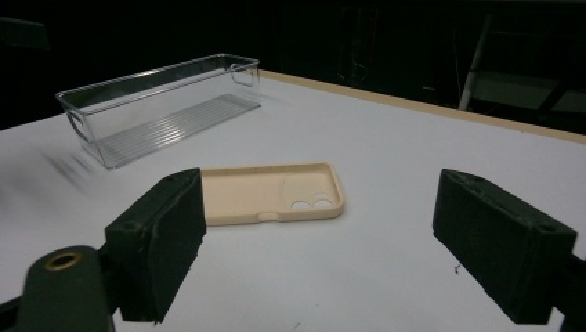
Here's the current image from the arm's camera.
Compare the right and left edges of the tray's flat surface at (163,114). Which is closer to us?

left

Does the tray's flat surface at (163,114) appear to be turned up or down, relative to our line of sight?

down

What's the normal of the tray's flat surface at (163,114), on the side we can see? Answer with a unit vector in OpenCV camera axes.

(0.77, 0.34, -0.55)

